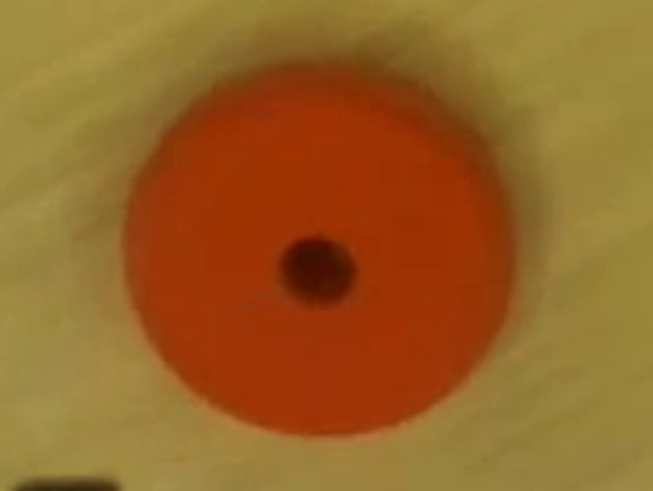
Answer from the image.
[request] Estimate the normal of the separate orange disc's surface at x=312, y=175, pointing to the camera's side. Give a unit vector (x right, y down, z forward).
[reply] (-0.06, 0.42, -0.91)
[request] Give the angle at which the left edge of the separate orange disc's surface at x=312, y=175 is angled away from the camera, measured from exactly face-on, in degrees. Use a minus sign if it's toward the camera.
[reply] 4
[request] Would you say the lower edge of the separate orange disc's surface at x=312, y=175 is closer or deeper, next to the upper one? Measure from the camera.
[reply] Deeper.
